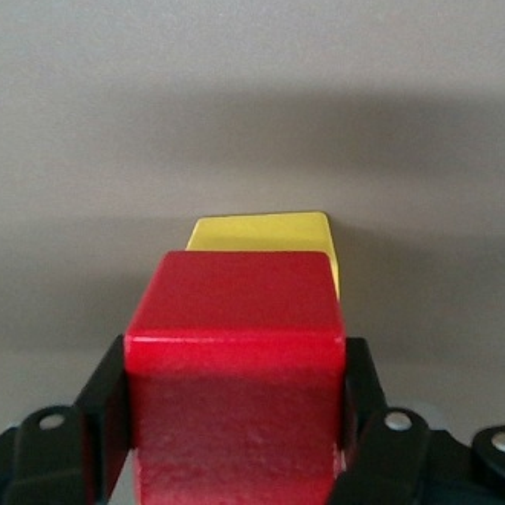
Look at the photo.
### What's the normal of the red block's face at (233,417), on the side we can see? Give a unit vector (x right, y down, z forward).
(-0.06, 0.35, -0.93)

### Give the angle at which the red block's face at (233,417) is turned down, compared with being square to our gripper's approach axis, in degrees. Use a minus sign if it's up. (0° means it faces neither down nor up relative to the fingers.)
5

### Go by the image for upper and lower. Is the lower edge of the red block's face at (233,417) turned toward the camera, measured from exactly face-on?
No.

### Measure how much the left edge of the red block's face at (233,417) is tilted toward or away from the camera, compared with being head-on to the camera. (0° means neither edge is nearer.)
6° away.

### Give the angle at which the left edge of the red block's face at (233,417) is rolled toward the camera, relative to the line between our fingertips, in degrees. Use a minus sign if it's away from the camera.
-1

